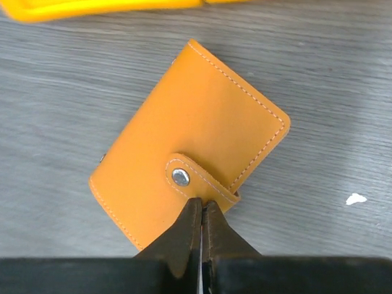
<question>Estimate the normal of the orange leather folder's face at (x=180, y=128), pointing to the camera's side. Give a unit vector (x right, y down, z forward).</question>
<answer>[-0.43, -0.04, -0.90]</answer>
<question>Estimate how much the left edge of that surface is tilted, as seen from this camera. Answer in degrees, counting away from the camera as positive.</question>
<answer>28</answer>
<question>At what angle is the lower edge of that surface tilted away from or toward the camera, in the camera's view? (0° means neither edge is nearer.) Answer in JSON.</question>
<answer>{"direction": "toward", "degrees": 6}</answer>
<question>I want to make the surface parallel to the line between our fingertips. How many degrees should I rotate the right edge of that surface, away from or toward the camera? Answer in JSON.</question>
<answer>{"turn": "away", "degrees": 24}</answer>
